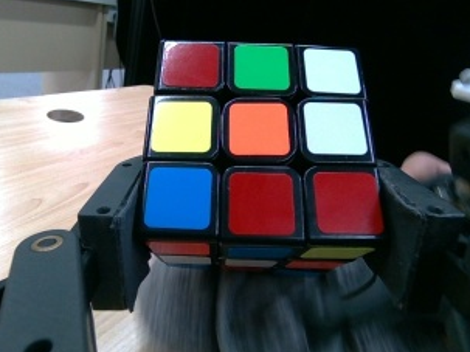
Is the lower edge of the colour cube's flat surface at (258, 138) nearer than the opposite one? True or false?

True.

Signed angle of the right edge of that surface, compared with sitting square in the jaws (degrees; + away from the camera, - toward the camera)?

-1

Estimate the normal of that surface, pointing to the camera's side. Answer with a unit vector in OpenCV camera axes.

x=0.04, y=-0.33, z=-0.94

